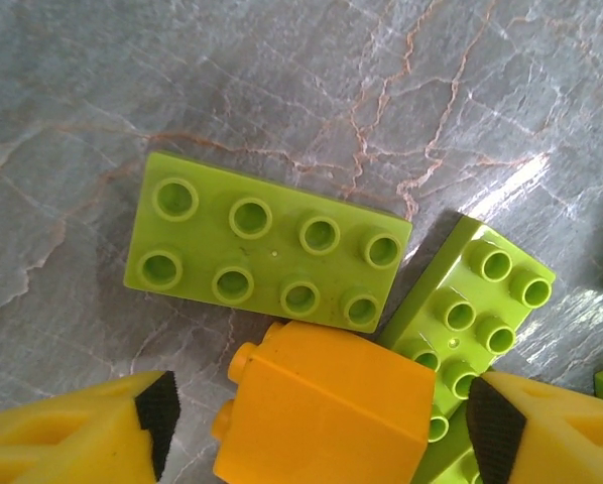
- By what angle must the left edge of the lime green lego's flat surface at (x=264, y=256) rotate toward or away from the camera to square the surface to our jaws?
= turn it away from the camera by 12 degrees
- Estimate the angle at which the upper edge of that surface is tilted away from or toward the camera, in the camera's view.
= toward by 15 degrees
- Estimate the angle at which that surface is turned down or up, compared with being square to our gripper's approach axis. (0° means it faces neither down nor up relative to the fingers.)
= up by 12 degrees
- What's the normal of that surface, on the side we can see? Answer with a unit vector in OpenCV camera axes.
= (0.14, 0.23, -0.96)
